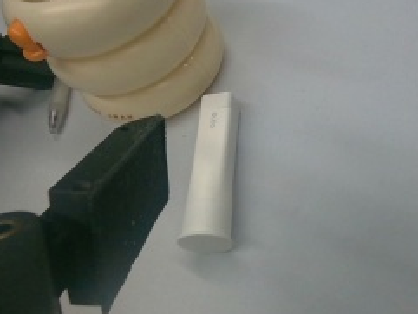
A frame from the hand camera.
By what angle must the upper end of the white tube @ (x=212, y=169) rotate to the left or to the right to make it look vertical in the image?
Turn it to the left by 7°
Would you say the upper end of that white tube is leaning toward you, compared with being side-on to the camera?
No
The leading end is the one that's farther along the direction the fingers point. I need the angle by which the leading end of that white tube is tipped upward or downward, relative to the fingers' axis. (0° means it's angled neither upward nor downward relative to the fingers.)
Upward by 34°
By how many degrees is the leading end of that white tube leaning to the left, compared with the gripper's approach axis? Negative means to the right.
-1
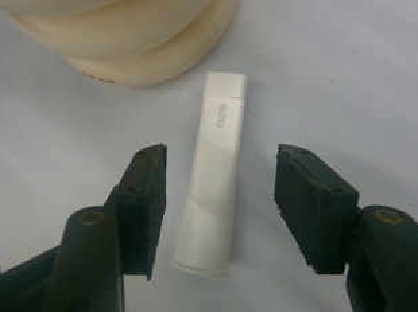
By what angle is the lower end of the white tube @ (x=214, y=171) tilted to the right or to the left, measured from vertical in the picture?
To the left by 8°
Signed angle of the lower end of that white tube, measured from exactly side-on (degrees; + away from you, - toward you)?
-4
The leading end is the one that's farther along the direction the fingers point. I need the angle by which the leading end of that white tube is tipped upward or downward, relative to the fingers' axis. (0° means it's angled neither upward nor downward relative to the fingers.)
Upward by 65°
